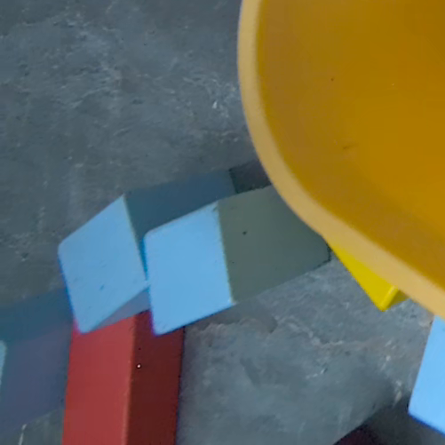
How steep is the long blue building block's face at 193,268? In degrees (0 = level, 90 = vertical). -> 2 degrees
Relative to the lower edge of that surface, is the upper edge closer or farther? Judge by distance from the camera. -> closer
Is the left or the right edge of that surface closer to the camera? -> the right edge
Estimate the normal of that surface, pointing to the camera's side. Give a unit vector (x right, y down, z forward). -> [-0.81, 0.18, -0.57]
